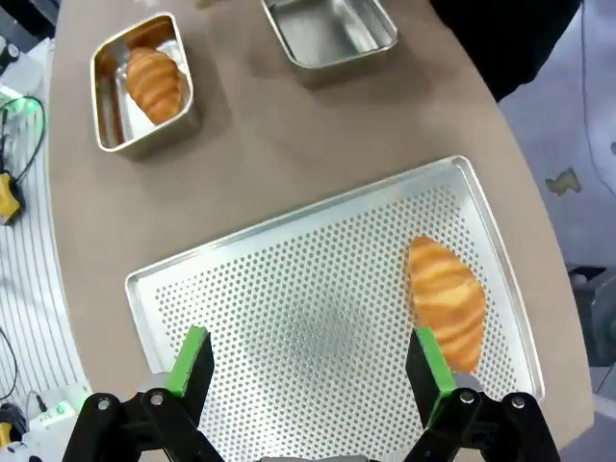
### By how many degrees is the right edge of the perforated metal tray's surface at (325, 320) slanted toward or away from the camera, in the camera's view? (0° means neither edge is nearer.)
Toward by 1 degree

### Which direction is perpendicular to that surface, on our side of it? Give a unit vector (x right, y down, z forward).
(-0.06, -0.16, -0.98)

